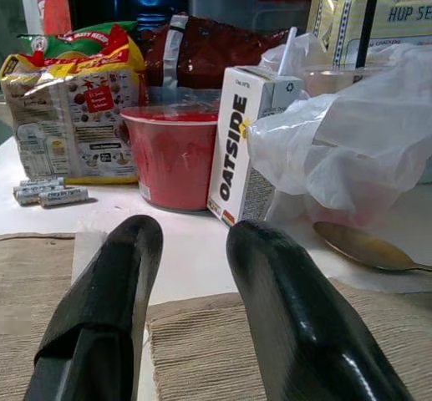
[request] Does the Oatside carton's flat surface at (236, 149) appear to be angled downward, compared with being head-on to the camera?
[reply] Yes
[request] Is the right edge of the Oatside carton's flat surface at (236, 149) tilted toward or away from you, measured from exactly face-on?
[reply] Toward me
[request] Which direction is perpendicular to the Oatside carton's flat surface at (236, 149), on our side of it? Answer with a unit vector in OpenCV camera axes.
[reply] (-0.85, 0.18, -0.50)
